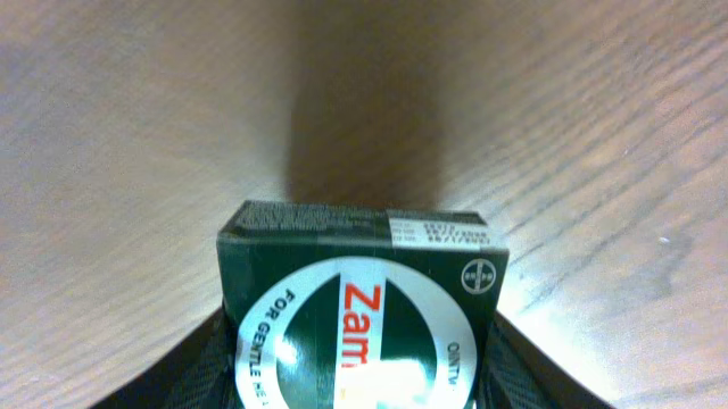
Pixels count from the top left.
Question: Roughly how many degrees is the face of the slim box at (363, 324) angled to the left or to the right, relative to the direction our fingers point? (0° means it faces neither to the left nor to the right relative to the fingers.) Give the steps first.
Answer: Normal (right, down, forward): x=0.04, y=0.23, z=-0.97
Fingers: x=0.00, y=-0.42, z=0.91
Result: 2° right

